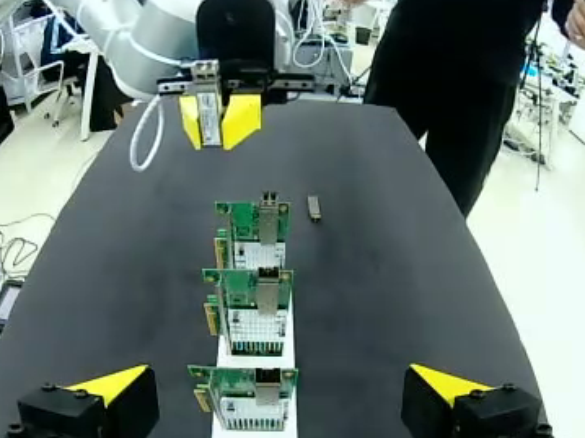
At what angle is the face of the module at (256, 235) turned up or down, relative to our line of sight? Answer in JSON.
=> {"direction": "down", "degrees": 45}
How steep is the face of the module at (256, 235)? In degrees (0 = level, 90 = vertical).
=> 90 degrees
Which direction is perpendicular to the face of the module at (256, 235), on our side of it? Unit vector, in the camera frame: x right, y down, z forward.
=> [-0.01, 0.67, -0.74]
